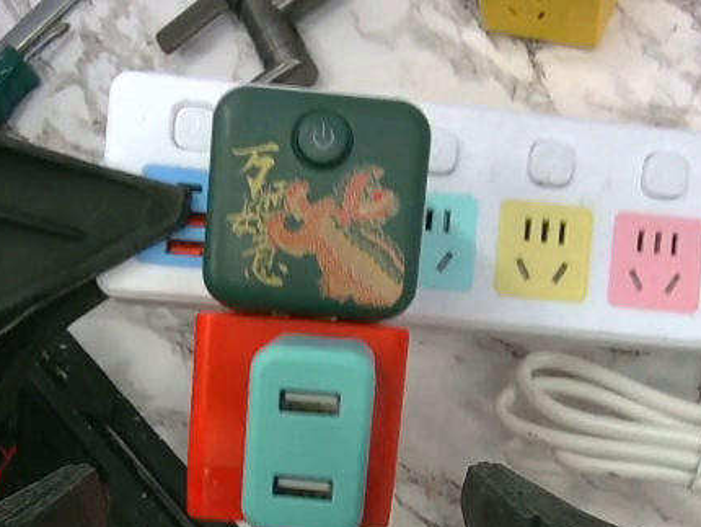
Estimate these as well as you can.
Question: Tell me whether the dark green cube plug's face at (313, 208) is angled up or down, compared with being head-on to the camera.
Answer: Up.

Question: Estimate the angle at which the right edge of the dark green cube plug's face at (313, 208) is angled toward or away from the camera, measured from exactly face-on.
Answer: Away from the camera by 2°.

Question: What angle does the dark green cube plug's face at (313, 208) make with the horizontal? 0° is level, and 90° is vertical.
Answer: 26°.

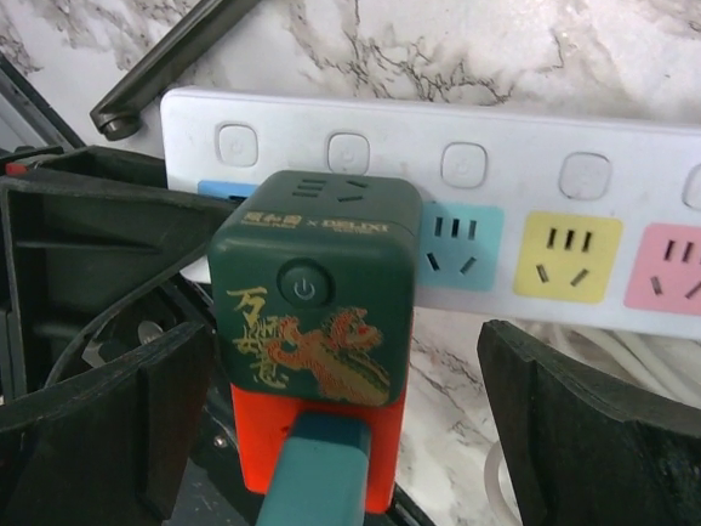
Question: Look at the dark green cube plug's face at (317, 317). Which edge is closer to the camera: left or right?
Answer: The right edge.

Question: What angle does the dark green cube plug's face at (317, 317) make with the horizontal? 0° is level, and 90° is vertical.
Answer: 17°.

